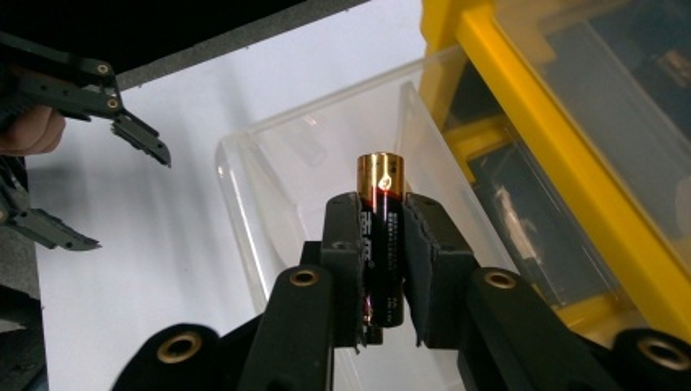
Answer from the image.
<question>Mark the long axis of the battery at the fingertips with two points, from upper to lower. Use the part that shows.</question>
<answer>(380,152) and (385,331)</answer>
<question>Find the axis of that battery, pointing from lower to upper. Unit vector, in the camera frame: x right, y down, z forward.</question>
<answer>x=0.00, y=-0.96, z=0.28</answer>
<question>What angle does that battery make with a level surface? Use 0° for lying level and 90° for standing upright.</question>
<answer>6°.</answer>
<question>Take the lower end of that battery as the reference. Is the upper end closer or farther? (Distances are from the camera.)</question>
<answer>Farther.</answer>
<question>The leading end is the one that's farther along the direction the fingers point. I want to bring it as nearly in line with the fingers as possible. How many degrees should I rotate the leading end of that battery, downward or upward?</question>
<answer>Turn it 56° downward.</answer>
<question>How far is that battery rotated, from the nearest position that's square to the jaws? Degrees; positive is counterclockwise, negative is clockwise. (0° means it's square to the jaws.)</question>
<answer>0</answer>
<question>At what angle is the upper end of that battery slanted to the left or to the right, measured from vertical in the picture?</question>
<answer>1° to the left.</answer>
